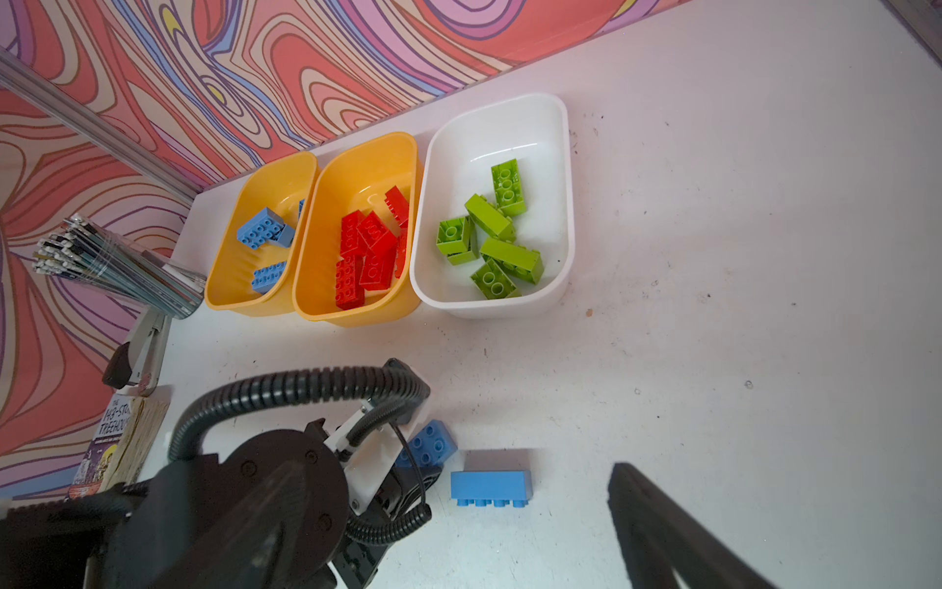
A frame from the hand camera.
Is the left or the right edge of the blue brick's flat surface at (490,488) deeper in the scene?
Left.
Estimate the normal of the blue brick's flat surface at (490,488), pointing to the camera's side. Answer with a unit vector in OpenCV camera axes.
(-0.34, -0.40, -0.85)
